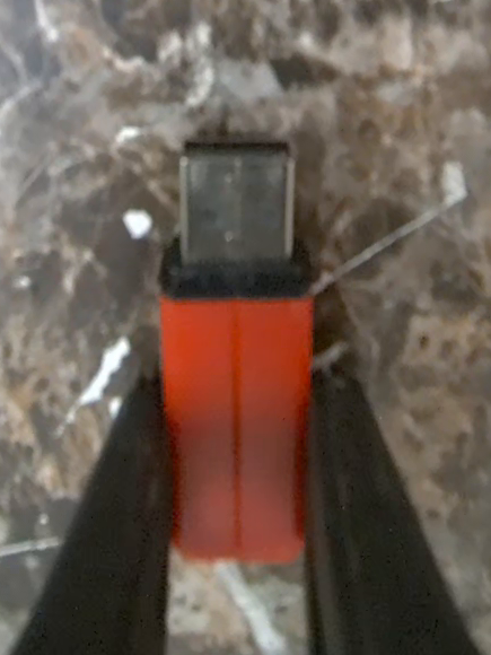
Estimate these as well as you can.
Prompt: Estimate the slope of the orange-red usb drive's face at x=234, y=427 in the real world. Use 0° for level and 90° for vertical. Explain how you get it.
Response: Normal (right, down, forward): x=0.00, y=0.63, z=-0.78
Up: x=0.02, y=0.66, z=-0.75
Result: 3 degrees

